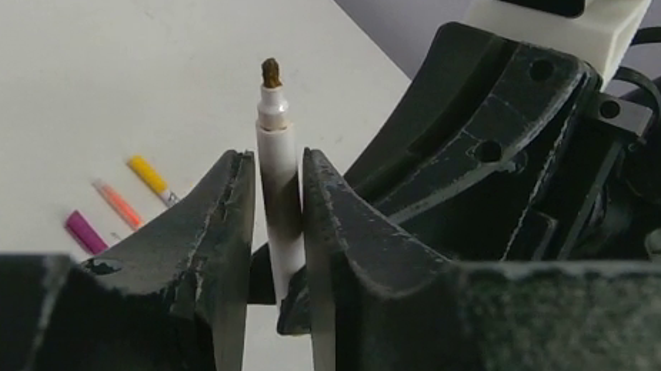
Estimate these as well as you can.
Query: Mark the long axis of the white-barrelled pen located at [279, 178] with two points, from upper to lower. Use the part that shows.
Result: [269, 59] and [290, 304]
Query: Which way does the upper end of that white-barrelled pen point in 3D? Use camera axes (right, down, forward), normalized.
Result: (-0.03, -0.82, -0.57)
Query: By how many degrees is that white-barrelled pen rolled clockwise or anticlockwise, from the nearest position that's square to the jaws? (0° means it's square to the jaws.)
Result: Anticlockwise by 5°
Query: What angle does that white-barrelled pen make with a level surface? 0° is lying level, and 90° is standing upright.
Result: 49°
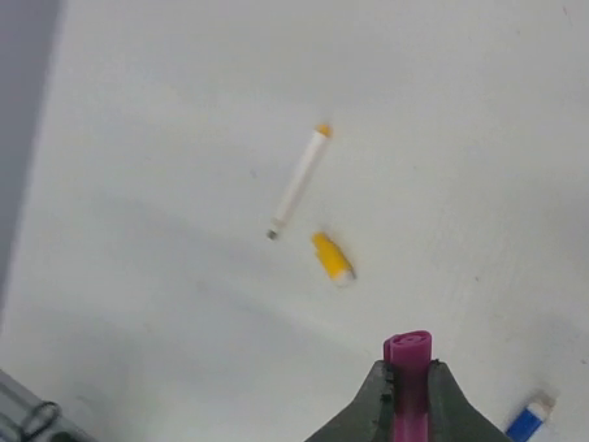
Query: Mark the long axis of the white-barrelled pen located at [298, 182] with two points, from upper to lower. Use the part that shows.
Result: [327, 124] and [270, 238]
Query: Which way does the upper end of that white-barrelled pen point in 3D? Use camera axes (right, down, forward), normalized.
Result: (0.45, -0.87, -0.19)
